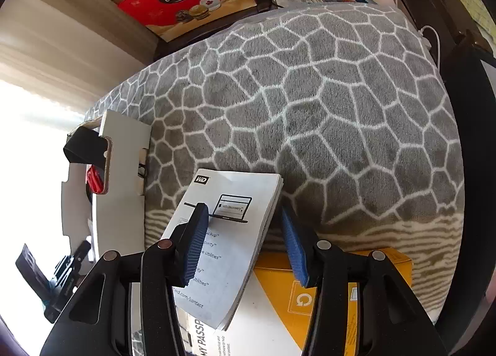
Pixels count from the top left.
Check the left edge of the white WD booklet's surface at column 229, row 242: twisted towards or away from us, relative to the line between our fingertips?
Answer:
away
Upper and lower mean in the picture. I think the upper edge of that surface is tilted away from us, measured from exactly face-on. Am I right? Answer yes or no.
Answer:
yes
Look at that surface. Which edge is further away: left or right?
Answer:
left
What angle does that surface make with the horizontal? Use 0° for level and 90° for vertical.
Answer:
31 deg
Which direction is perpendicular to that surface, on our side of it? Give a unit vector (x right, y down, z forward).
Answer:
[-0.38, -0.56, -0.73]
